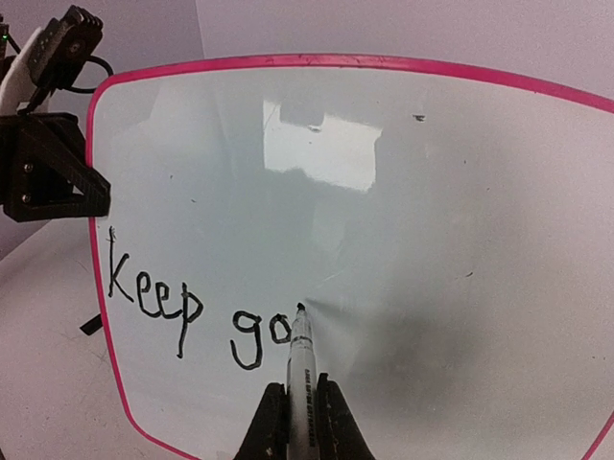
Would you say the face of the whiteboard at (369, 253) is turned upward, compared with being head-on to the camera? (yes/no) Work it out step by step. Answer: Normal (right, down, forward): x=-0.26, y=0.21, z=-0.94
Result: No
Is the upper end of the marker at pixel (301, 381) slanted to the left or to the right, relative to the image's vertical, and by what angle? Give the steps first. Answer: Ends: upper (300, 303); lower (302, 459)
Result: Left by 1 deg
